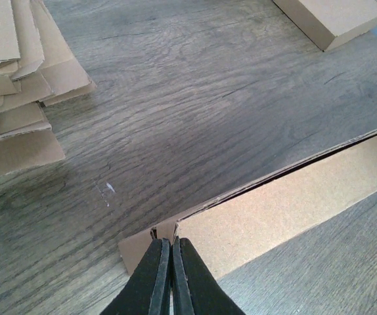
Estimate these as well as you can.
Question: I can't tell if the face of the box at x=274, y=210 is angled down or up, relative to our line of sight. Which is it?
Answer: Up

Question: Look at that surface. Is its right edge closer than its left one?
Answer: No

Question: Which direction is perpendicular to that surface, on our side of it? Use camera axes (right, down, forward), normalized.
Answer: [0.39, -0.31, -0.87]

